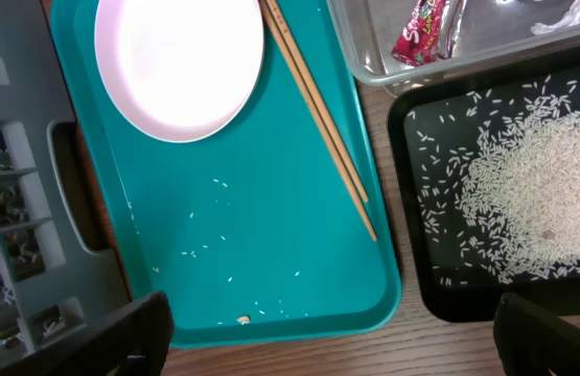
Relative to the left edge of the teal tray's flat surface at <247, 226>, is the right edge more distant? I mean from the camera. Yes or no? no
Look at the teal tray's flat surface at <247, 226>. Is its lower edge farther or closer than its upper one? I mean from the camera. farther
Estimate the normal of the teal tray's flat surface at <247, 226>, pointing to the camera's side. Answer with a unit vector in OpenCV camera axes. x=-0.38, y=0.16, z=-0.91
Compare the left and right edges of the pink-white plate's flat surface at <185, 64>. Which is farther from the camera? the left edge
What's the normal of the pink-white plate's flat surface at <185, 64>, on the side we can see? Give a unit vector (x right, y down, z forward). x=-0.38, y=0.14, z=-0.91
